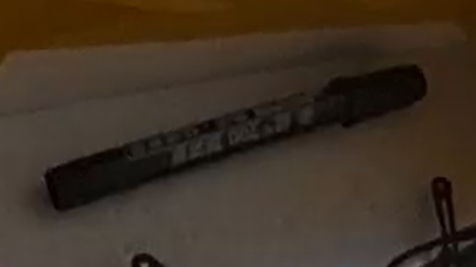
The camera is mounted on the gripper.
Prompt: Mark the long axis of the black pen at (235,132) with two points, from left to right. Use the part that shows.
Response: (46,191) and (424,77)

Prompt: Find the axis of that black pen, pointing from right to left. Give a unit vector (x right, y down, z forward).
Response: [-0.87, 0.27, -0.41]

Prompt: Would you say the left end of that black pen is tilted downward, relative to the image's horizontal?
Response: yes

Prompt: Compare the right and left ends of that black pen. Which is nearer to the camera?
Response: left

